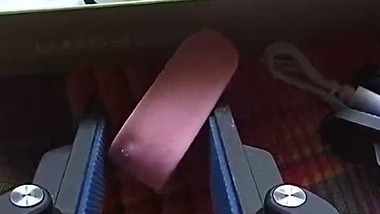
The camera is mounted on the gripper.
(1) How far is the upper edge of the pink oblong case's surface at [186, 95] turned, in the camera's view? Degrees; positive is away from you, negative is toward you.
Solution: 22
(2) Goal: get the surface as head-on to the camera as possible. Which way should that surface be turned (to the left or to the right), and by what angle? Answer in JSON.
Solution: {"turn": "left", "degrees": 12}
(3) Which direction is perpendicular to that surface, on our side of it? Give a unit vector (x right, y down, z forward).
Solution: (0.20, -0.35, -0.92)
